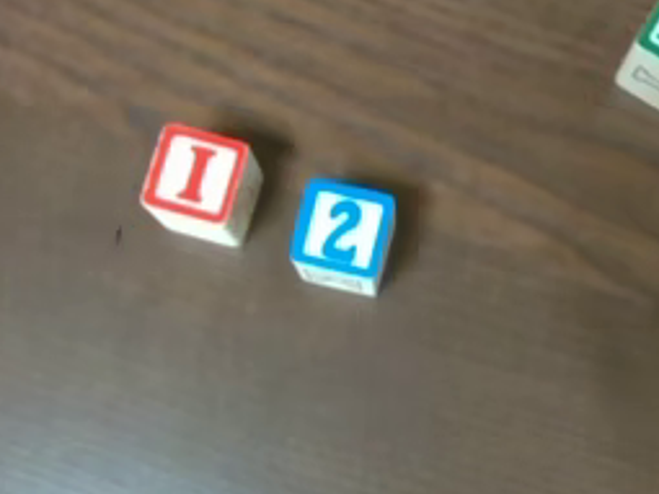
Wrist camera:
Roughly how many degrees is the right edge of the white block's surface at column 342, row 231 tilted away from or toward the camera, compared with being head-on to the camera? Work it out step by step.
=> Normal (right, down, forward): [-0.08, -0.26, -0.96]
Result: Toward by 4°
